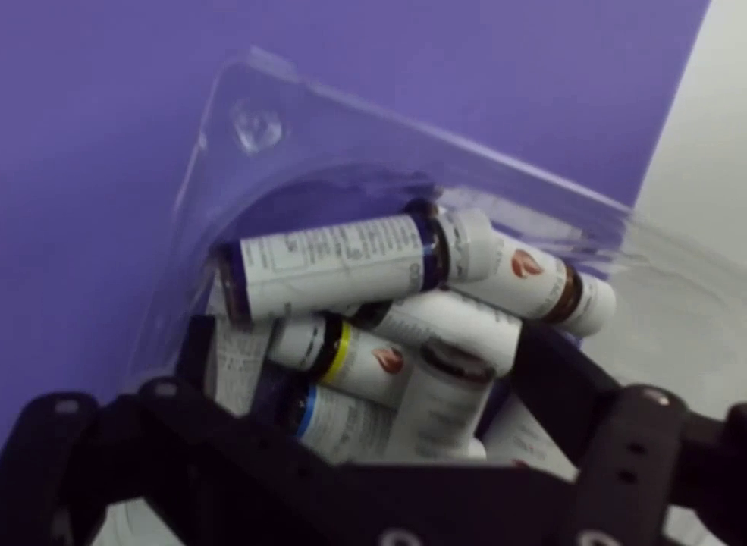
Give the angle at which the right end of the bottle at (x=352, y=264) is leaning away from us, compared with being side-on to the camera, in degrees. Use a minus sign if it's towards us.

12

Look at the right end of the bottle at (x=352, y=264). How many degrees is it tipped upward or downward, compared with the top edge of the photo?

up by 11 deg

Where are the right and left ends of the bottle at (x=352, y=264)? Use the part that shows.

(x=493, y=237) and (x=221, y=289)

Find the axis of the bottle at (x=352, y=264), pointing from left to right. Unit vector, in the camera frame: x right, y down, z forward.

[0.95, -0.19, 0.23]

